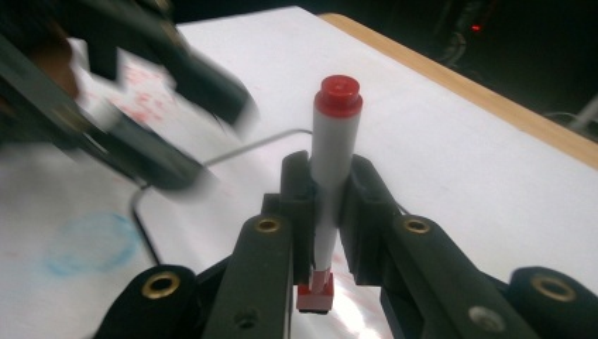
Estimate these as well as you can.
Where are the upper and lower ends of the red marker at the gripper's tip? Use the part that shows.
(338,75) and (319,311)
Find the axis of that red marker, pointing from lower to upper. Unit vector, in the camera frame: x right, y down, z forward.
[0.00, -0.79, -0.61]
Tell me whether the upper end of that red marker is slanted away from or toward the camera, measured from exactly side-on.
Toward.
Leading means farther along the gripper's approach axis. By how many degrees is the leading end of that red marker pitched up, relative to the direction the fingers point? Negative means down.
-69
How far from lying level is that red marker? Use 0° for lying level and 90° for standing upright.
81 deg.
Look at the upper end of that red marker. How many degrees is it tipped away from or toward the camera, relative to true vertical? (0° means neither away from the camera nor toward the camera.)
5 deg away.
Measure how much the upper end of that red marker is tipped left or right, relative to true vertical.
8 deg left.
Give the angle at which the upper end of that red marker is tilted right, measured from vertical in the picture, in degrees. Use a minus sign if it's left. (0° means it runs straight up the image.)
5
